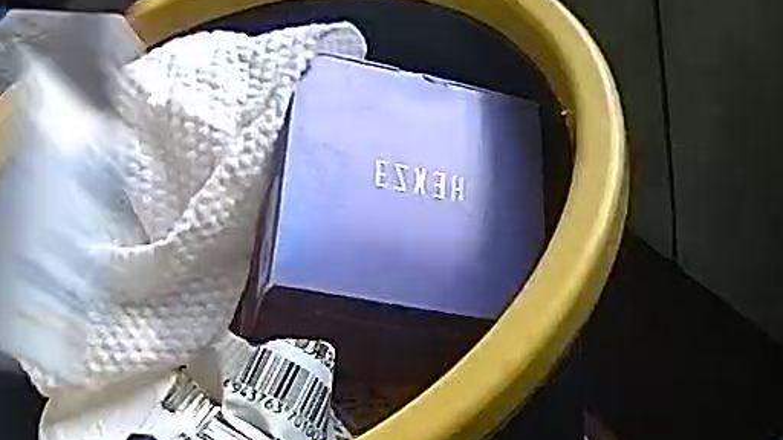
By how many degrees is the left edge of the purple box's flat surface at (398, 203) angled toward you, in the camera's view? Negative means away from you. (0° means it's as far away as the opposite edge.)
20
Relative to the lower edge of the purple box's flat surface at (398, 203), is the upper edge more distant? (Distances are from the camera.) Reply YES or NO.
YES
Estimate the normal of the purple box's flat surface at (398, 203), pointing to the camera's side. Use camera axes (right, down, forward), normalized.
x=0.30, y=-0.43, z=-0.85
